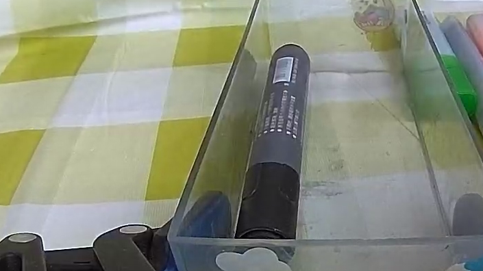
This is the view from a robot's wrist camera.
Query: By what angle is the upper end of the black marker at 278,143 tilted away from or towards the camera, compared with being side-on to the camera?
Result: 61 deg away from the camera
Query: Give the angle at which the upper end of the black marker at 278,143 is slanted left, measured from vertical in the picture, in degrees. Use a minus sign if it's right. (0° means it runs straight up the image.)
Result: -7
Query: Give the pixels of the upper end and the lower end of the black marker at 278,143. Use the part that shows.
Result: 291,43 and 267,242
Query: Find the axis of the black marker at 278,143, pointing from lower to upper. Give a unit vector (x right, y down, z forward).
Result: x=0.13, y=-0.52, z=0.85
